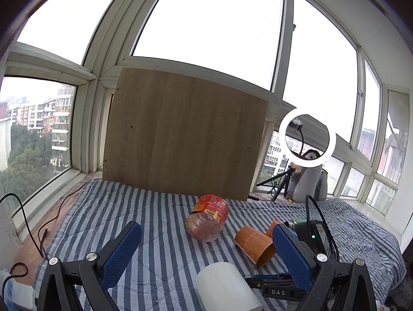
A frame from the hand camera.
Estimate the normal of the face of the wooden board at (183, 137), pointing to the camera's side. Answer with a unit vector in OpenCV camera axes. (0.24, 0.12, -0.96)
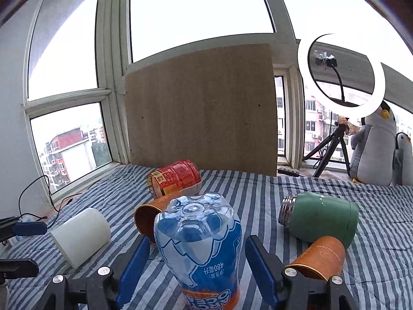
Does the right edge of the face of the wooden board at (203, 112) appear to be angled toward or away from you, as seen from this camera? Toward me.
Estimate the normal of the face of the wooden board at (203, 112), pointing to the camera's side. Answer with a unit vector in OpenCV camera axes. (-0.36, 0.15, -0.92)
